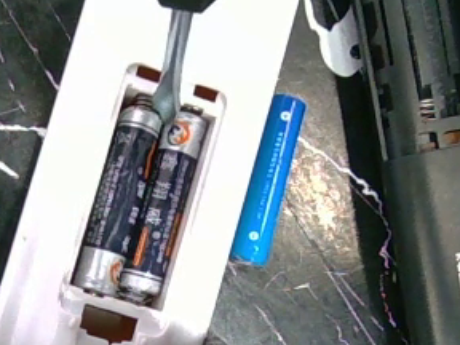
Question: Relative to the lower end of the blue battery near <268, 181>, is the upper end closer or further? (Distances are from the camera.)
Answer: further

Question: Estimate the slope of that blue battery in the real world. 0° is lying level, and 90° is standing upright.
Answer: 0 deg

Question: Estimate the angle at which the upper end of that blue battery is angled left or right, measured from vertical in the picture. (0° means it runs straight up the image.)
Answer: 15 deg right

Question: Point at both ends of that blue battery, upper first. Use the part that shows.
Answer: <291, 95> and <246, 263>

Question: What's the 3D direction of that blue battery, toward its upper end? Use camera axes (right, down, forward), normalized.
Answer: (0.24, -0.95, 0.21)

